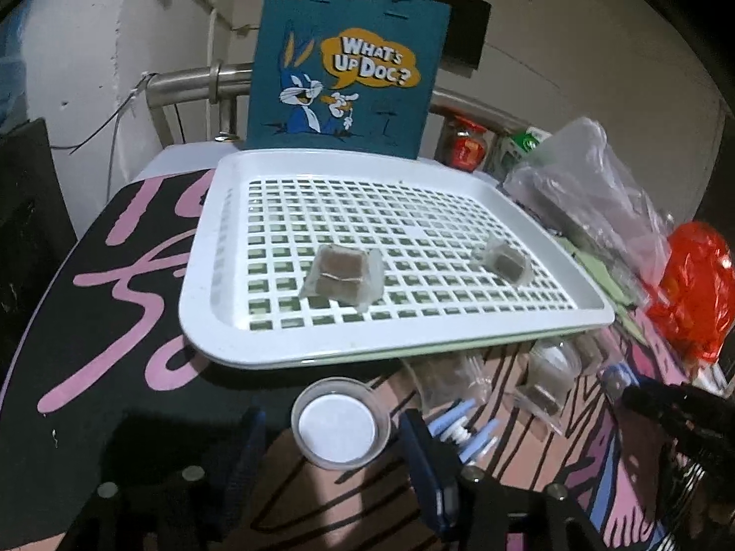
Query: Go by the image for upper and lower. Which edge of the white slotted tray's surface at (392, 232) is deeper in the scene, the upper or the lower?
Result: The upper edge.
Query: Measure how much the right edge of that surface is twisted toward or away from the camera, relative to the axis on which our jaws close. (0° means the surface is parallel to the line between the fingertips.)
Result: 7 degrees away from the camera.
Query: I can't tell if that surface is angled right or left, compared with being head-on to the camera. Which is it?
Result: Right.
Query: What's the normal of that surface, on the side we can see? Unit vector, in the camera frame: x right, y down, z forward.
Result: (0.21, -0.77, -0.60)
